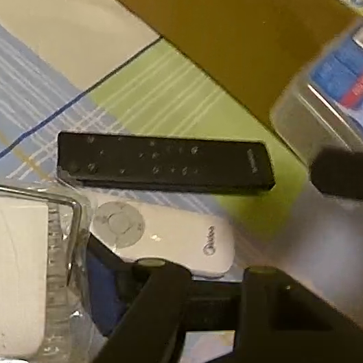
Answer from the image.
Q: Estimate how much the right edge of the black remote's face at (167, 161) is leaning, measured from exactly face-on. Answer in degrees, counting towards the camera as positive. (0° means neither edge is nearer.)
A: -17
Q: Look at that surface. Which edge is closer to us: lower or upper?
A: Lower
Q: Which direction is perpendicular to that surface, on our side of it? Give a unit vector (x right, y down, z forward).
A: [0.28, -0.51, -0.81]
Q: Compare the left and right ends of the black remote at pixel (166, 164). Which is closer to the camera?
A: Left
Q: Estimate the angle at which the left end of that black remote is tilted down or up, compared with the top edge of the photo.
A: Up by 2°
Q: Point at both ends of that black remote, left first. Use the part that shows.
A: (56, 159) and (275, 168)
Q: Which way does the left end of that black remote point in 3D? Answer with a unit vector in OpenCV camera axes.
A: [-0.95, -0.04, -0.30]
